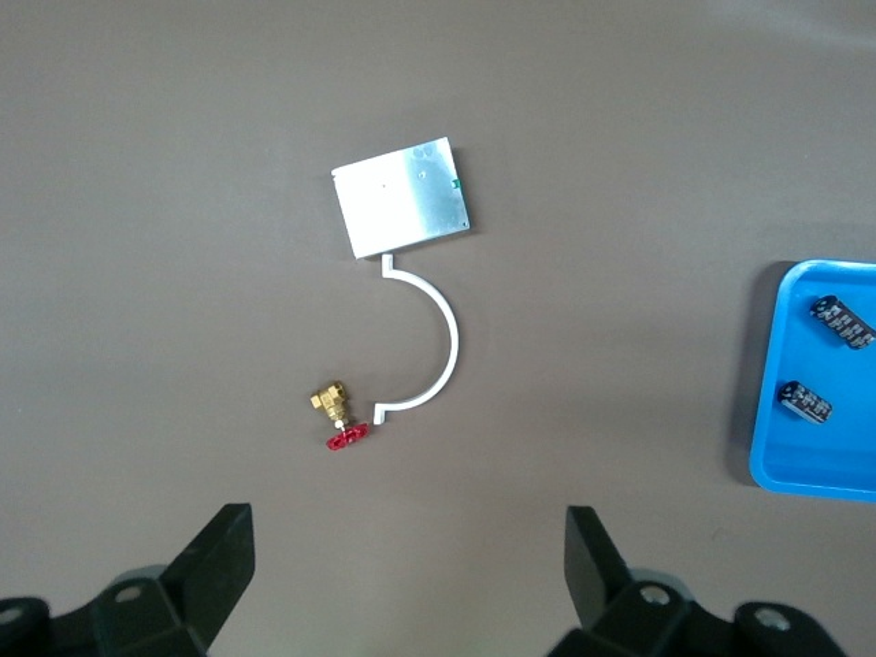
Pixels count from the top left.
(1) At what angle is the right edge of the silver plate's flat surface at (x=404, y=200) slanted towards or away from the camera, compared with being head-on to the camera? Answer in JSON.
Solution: {"direction": "towards", "degrees": 8}
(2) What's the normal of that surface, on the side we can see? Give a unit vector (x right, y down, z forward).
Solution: [-0.07, 0.16, -0.98]
